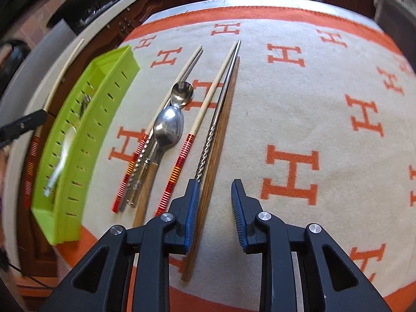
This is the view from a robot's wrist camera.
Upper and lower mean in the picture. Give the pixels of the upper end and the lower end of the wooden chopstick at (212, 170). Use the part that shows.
(238, 56) and (185, 281)
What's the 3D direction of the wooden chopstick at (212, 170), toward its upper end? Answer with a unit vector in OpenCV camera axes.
(0.23, -0.93, 0.27)
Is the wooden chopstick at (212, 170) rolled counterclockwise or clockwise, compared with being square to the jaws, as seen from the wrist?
Clockwise.
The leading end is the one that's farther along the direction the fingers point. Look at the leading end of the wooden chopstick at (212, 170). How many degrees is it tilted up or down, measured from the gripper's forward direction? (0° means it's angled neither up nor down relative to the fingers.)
Up by 55°.
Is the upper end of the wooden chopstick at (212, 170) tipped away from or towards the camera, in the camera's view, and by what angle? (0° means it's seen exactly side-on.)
Away from the camera by 19°.
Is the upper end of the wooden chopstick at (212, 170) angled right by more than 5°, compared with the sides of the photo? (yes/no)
Yes.
